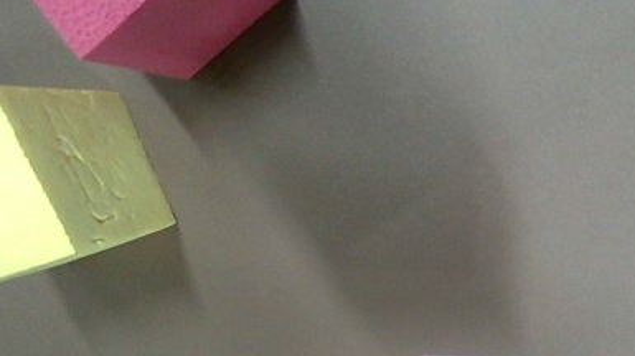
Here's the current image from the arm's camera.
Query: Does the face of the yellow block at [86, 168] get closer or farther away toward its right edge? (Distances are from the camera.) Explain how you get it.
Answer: Normal (right, down, forward): [0.87, -0.33, -0.36]
Result: Farther away
